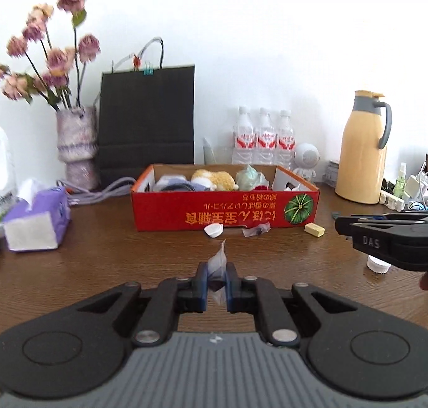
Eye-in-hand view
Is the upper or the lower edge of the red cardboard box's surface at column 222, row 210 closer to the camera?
the upper edge
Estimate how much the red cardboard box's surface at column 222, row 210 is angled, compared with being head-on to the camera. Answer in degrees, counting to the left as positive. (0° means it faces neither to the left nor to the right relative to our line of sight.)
-9
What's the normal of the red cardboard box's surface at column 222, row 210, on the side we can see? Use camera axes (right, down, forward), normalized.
[0.11, 0.39, -0.91]
